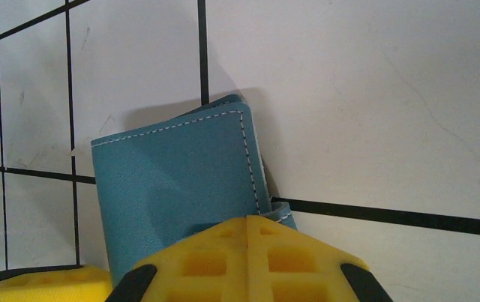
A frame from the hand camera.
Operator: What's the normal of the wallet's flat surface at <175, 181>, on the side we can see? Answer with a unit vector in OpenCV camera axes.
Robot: [-0.41, 0.07, -0.91]
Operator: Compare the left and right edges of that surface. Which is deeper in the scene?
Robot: the left edge
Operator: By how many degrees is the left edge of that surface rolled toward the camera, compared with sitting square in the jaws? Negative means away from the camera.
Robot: -23
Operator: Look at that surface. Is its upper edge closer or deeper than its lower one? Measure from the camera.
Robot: closer
